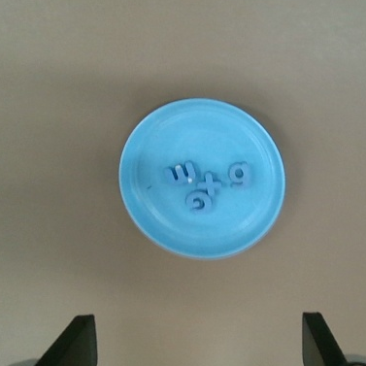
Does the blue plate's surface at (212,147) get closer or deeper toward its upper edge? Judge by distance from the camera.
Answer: Closer
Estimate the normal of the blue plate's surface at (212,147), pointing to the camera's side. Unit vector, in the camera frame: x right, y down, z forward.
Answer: (-0.20, 0.29, -0.94)
